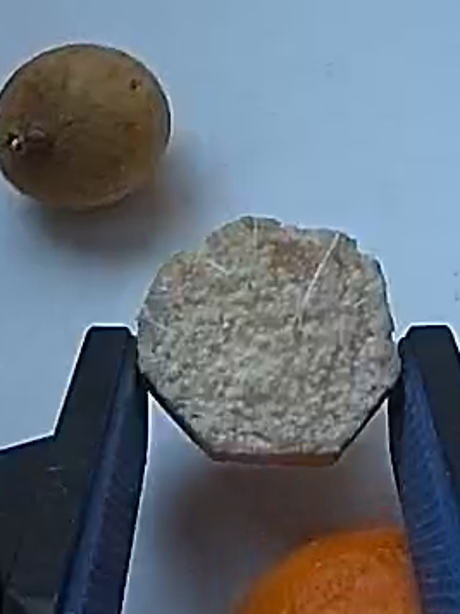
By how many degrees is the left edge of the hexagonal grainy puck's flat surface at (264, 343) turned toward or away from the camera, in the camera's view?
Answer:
Away from the camera by 6°
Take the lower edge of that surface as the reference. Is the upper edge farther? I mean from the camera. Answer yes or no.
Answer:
Yes
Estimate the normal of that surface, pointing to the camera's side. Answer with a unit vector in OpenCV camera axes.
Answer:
x=-0.13, y=-0.21, z=-0.97
